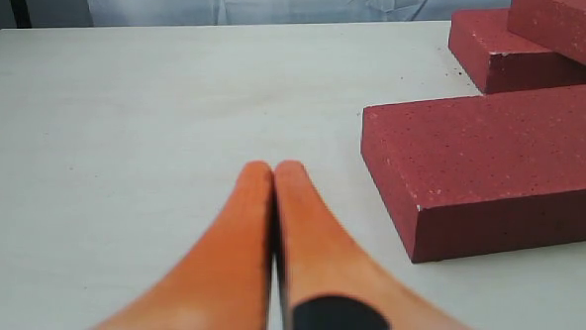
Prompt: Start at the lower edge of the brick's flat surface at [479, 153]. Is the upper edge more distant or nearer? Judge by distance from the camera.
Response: More distant

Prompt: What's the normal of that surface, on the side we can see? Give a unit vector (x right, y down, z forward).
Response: x=-0.01, y=-0.78, z=-0.63

